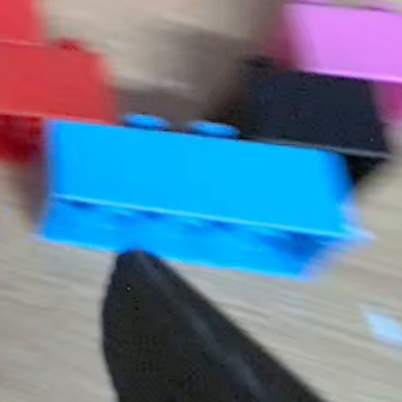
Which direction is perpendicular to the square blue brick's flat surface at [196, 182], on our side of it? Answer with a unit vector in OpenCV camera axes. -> [0.28, -0.34, -0.90]
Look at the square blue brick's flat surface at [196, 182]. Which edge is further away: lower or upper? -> the upper edge
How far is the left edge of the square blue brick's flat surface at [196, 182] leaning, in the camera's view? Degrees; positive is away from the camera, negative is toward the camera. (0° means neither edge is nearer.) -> -17
